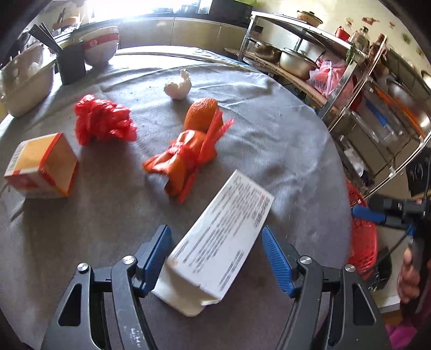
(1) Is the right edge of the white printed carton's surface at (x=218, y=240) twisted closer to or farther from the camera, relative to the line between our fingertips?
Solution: Farther
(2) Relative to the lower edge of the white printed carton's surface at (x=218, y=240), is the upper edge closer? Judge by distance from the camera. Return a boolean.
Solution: False
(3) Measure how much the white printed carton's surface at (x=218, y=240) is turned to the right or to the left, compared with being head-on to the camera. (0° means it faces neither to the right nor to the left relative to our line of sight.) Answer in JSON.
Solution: {"direction": "right", "degrees": 20}
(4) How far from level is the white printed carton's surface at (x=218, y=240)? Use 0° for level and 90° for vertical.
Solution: 7 deg
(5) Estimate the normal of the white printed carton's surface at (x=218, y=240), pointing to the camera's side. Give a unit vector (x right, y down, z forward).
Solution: x=0.31, y=-0.62, z=-0.72
